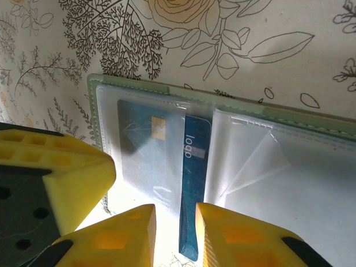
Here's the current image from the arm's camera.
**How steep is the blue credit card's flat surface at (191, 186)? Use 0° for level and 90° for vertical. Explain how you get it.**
Normal (right, down, forward): [-0.61, 0.32, -0.73]
Up: [-0.57, 0.32, -0.75]
Result: 2 deg.

